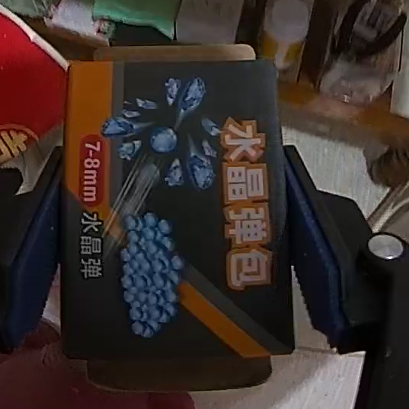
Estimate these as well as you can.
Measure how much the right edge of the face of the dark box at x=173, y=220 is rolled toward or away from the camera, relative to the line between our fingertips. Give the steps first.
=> Normal (right, down, forward): (0.02, -0.12, -0.99)
Line between the fingertips: (1.00, -0.01, 0.06)
Result: Toward the camera by 2 deg.
